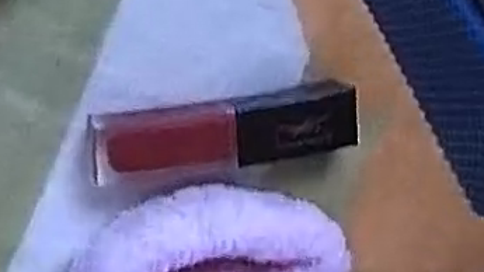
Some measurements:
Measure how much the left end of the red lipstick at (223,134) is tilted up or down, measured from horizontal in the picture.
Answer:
Down by 8°
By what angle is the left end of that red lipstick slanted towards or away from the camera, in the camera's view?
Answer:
Towards by 9°
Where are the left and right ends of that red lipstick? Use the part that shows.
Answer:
(89,149) and (356,110)
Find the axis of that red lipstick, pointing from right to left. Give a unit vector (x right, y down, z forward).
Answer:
[-0.98, 0.12, -0.17]
